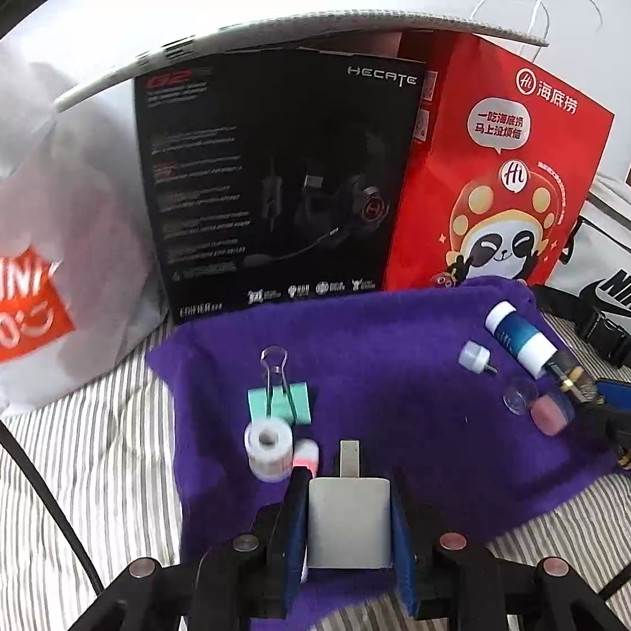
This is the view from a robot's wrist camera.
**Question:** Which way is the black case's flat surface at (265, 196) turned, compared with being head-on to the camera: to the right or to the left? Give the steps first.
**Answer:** Normal (right, down, forward): (0.26, 0.62, -0.74)
Result: right

